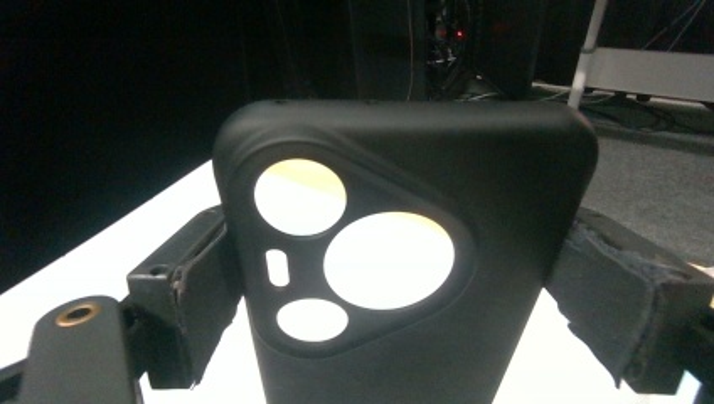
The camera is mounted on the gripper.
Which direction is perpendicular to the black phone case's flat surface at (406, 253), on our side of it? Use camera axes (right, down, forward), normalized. (0.04, 0.43, -0.90)
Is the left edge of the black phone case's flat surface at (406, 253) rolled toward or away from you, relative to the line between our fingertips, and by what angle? Toward by 2 degrees.
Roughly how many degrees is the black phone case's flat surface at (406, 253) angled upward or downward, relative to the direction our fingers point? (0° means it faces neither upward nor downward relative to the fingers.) Down by 7 degrees.
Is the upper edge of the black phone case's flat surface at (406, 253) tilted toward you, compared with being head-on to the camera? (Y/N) Y
